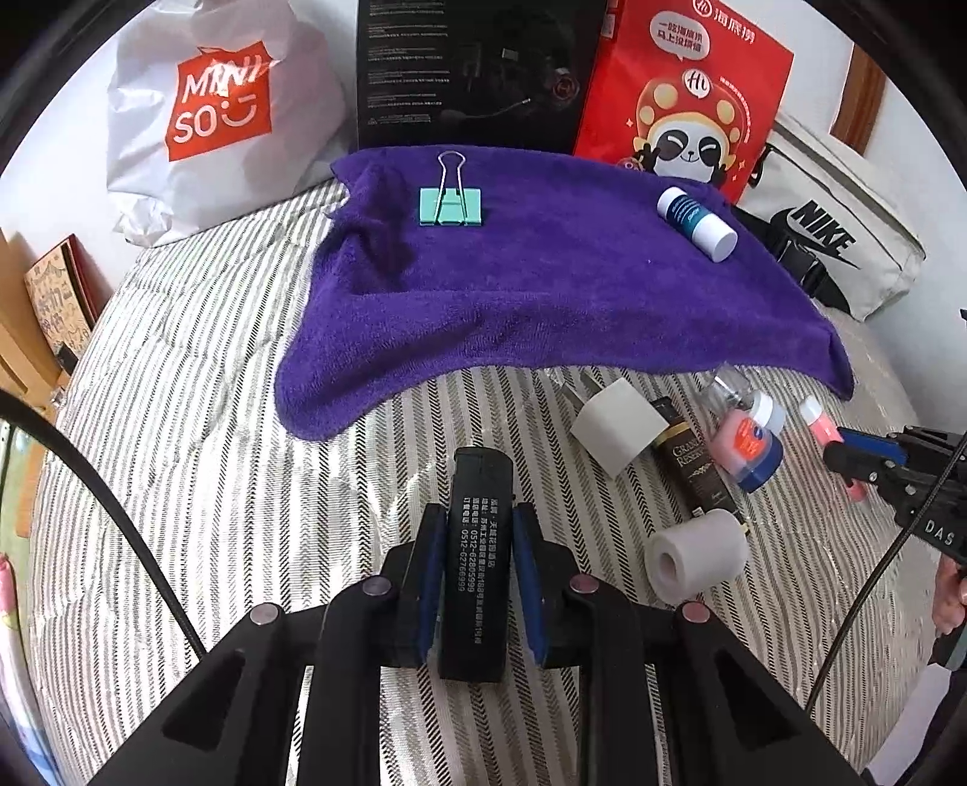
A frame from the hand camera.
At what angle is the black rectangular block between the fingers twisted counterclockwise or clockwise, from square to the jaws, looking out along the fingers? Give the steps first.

Ends: upper x=486, y=446; lower x=471, y=683
Axis, lower to upper (right, down, forward): [0.05, -0.83, 0.55]
Fingers: [-0.03, -0.19, 0.98]
Result: 5 degrees clockwise

